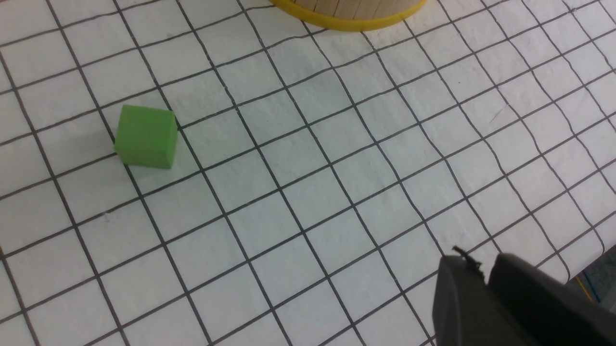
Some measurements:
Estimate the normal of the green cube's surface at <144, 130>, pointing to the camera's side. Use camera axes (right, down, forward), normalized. x=0.19, y=-0.31, z=-0.93
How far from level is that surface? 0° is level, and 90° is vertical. 2 degrees
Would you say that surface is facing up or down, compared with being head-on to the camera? Up
